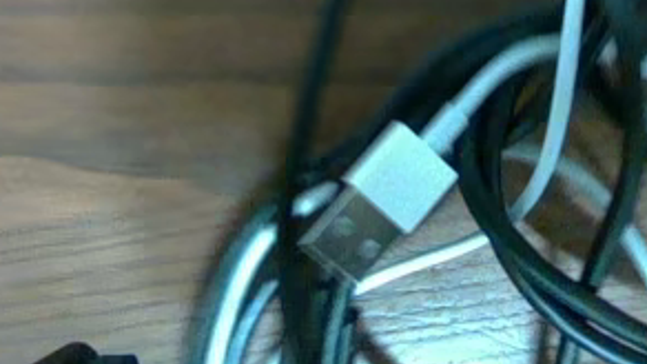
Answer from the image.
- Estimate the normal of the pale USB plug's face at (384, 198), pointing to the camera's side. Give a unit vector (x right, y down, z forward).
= (-0.16, 0.19, -0.97)
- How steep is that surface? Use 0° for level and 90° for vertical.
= 6°
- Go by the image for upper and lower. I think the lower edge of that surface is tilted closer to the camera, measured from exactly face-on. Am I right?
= nope
